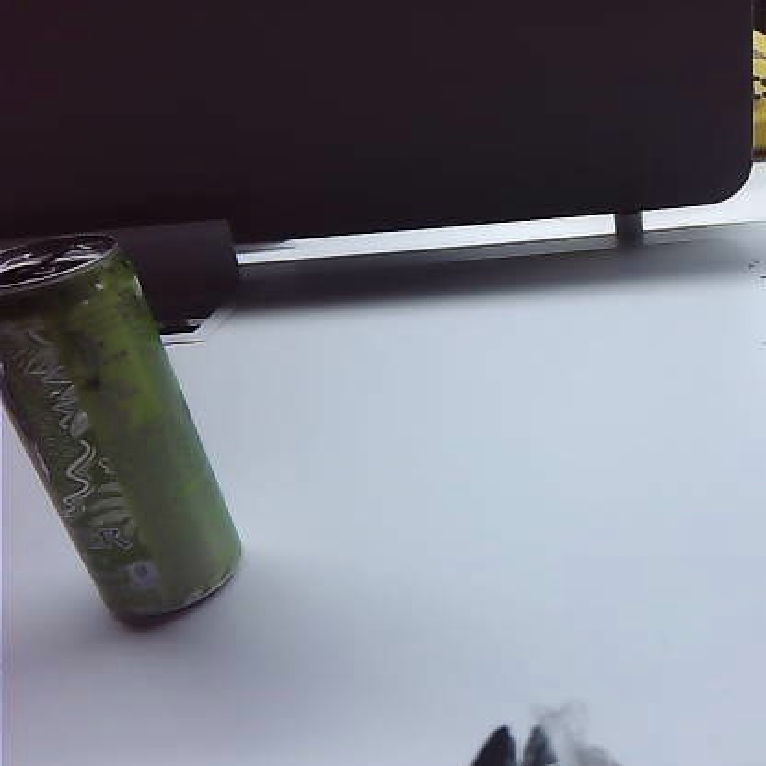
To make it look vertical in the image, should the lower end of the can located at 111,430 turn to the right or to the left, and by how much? Turn it to the left by 19°.
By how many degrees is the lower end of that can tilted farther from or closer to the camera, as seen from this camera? Farther from the camera by 26°.
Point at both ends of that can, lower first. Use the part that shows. 173,612 and 46,239
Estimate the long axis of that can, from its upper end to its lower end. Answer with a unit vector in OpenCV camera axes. (0.14, 0.89, 0.43)
